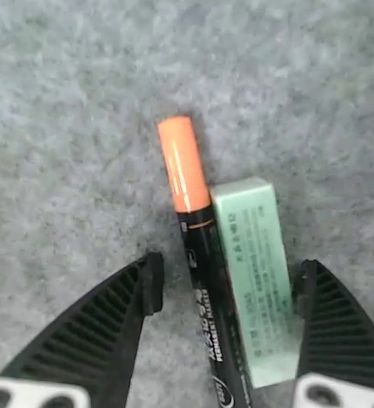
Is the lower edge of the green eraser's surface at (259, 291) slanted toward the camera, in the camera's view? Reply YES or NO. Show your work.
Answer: Normal (right, down, forward): x=0.06, y=0.18, z=-0.98
Result: NO
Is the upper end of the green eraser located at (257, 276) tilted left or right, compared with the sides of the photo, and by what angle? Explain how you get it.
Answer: Ends: upper (239, 180); lower (278, 385)
Result: left by 11 degrees
